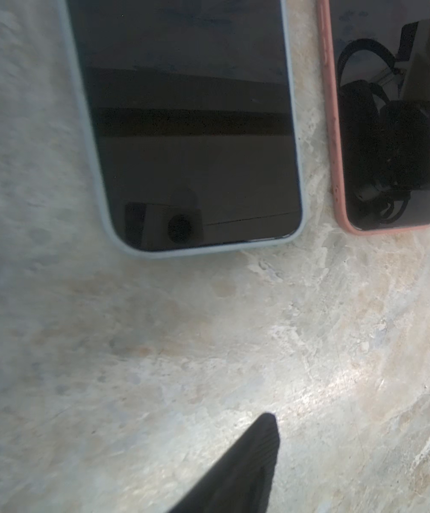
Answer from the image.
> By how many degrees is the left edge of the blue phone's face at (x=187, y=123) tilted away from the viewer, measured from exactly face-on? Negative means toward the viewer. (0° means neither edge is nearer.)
-4
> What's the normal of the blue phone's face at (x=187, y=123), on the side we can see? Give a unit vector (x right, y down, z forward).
x=0.10, y=0.07, z=-0.99
